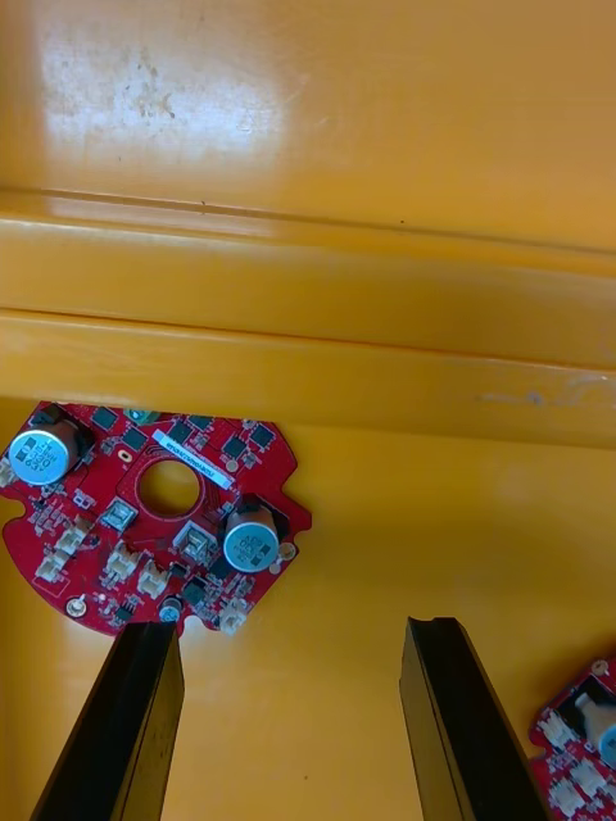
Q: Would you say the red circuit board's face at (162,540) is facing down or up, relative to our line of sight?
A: Down
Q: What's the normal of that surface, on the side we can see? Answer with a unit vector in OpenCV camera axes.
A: [0.12, 0.18, -0.98]
